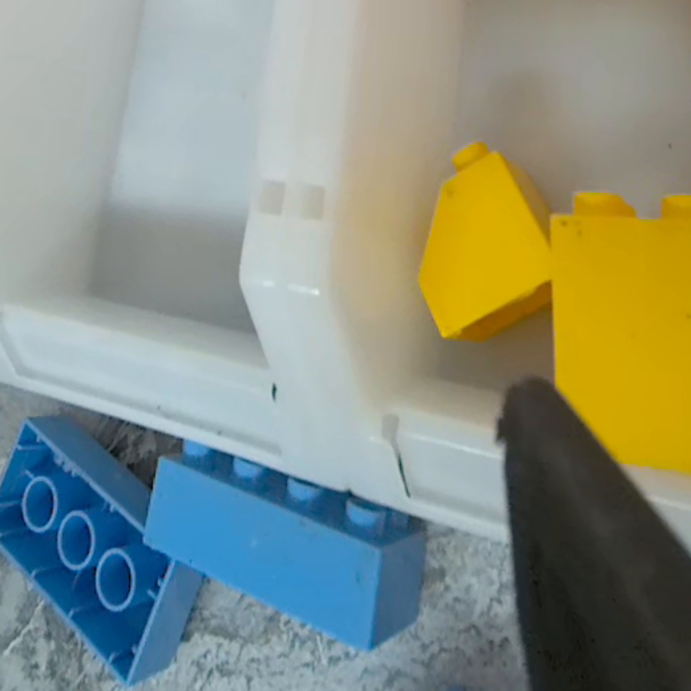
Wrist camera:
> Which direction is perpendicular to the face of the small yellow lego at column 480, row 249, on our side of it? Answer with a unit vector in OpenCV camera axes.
(-0.39, 0.01, -0.92)
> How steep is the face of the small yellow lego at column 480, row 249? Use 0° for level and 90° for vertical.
1 degree
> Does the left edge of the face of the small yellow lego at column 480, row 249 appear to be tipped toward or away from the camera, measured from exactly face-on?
away from the camera
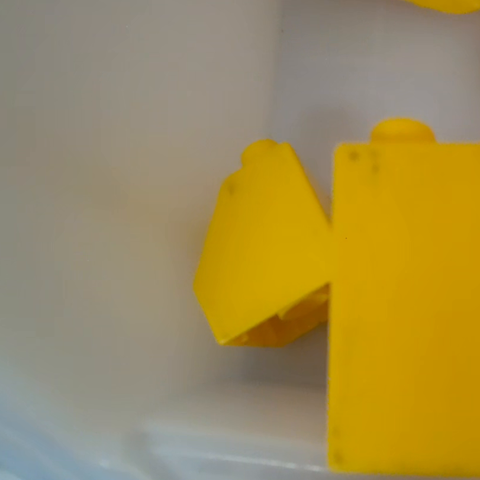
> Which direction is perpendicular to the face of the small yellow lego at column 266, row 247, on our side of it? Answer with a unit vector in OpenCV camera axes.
(-0.46, -0.23, -0.86)
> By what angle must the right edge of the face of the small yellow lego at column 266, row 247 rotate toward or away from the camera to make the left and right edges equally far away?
turn it away from the camera by 25 degrees
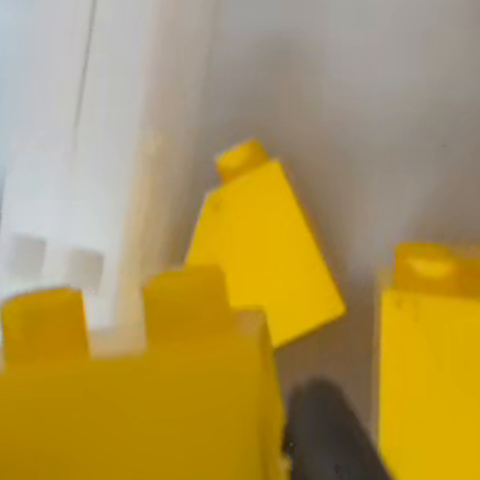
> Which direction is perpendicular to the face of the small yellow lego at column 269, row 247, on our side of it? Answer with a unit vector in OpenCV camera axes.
(-0.08, 0.11, -0.99)
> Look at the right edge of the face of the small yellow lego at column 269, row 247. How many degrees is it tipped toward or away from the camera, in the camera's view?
toward the camera by 3 degrees
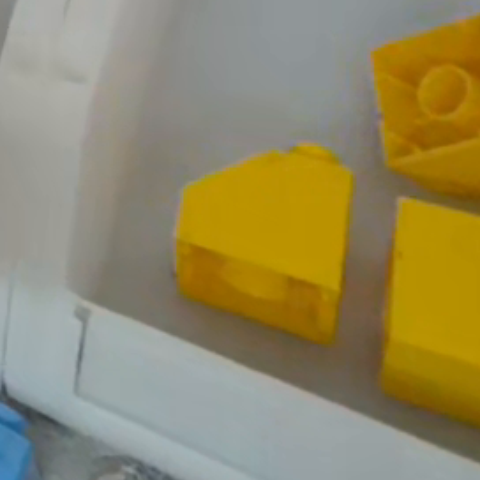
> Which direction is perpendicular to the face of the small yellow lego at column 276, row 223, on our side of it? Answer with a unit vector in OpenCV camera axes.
(0.04, -0.42, -0.91)
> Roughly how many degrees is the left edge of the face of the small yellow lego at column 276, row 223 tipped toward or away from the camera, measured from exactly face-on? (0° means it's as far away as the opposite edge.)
toward the camera by 4 degrees
